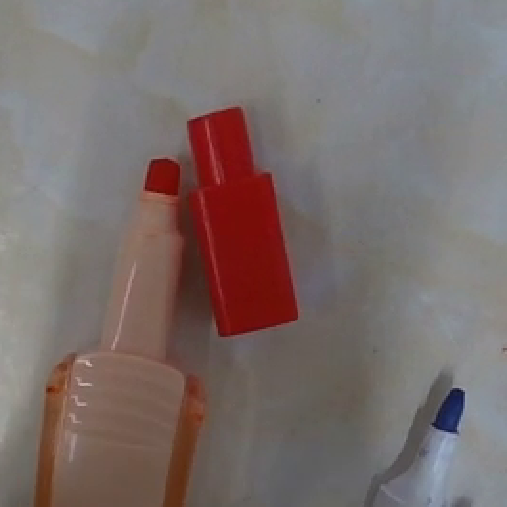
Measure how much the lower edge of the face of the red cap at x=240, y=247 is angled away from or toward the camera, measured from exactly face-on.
3 degrees away from the camera
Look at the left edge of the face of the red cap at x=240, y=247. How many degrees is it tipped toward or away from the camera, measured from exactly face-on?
2 degrees away from the camera
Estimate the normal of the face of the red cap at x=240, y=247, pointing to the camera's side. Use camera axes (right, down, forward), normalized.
(-0.02, 0.06, -1.00)
